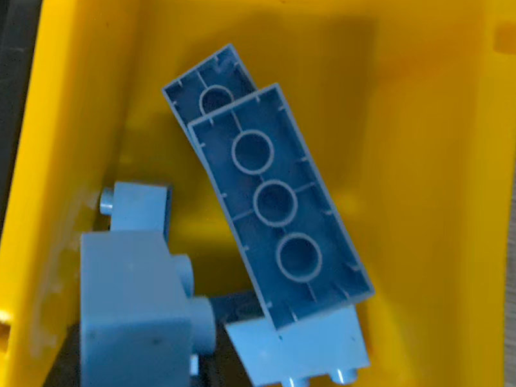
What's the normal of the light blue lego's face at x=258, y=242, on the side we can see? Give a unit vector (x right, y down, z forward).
x=0.03, y=0.04, z=-1.00

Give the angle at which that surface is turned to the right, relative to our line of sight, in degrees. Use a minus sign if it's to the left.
1

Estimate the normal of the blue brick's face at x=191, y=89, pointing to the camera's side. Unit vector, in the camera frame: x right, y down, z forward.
x=0.10, y=0.06, z=-0.99

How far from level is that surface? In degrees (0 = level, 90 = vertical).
3°

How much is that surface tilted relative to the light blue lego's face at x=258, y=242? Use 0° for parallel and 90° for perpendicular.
4°

